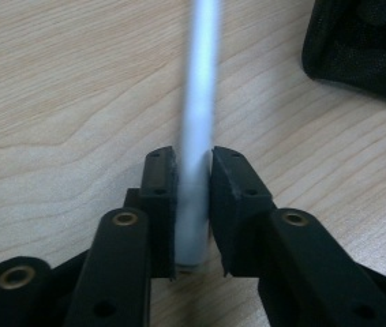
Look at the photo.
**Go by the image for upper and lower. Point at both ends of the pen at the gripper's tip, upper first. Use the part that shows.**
(205, 0) and (187, 271)

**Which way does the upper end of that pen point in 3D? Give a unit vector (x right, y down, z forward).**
(0.07, -0.95, 0.30)

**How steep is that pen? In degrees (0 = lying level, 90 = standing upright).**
4 degrees

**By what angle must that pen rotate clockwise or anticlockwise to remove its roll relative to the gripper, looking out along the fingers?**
Turn it 7 degrees anticlockwise

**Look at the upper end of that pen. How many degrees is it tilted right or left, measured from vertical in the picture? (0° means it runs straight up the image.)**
4 degrees right

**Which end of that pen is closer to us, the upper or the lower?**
The lower end

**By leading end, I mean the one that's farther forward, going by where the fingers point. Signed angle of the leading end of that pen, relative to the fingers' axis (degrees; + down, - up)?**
-55

